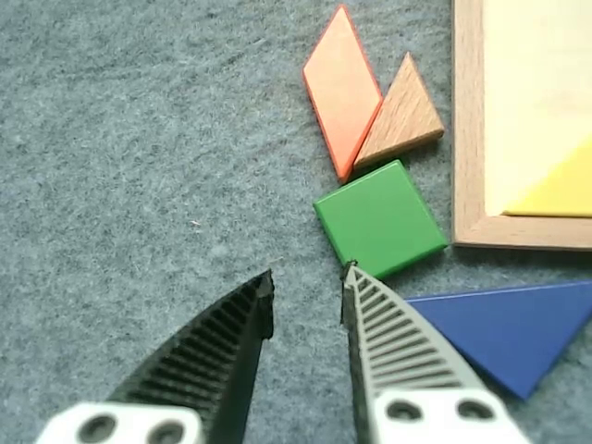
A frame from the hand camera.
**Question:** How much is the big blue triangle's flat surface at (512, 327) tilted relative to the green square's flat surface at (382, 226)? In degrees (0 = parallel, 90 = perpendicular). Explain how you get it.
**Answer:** Normal (right, down, forward): x=-0.22, y=-0.22, z=-0.95
Other normal: x=-0.20, y=-0.22, z=-0.95
Result: 1°

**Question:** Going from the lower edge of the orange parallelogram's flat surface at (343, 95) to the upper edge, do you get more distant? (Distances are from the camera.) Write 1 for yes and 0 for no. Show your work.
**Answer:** Normal (right, down, forward): x=-0.21, y=-0.22, z=-0.95
Result: 1

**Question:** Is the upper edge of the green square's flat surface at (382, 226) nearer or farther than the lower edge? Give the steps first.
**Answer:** Normal (right, down, forward): x=-0.20, y=-0.22, z=-0.95
Result: farther

